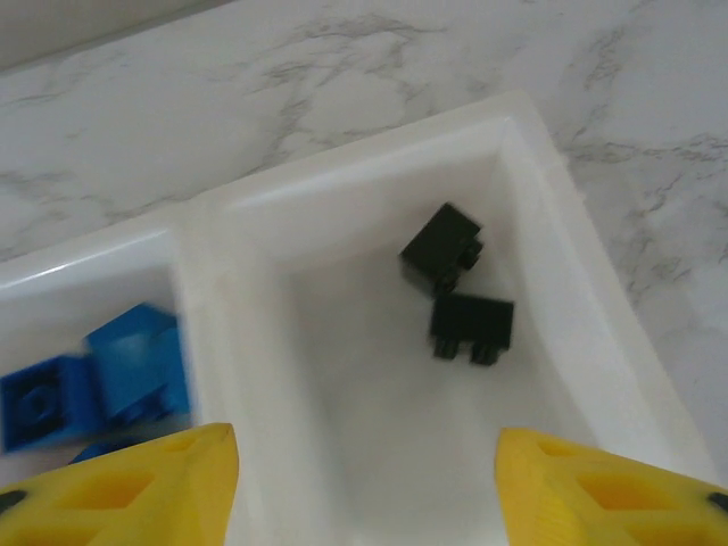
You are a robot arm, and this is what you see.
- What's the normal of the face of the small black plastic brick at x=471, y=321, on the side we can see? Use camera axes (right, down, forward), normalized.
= [-0.10, -0.27, -0.96]
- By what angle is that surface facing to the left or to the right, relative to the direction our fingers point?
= Left by 7°
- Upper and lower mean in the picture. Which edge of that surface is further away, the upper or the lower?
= Upper
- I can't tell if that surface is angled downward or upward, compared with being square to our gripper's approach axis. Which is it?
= Up
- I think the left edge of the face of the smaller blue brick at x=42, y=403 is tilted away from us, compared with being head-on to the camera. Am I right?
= Yep
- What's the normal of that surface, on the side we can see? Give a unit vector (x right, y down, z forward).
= [-0.14, -0.22, -0.97]
